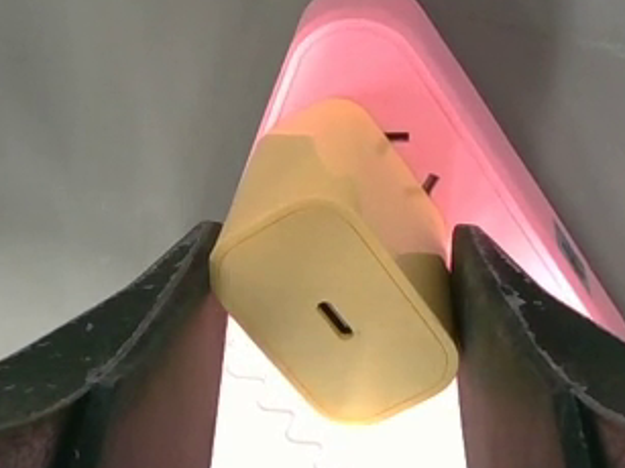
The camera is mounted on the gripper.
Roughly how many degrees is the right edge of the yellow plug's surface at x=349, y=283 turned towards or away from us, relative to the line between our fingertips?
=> 1° towards
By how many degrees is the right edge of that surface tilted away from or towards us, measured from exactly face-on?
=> 2° towards
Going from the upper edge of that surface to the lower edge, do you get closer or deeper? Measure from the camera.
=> deeper
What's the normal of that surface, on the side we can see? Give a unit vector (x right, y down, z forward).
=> (-0.07, 0.49, -0.87)
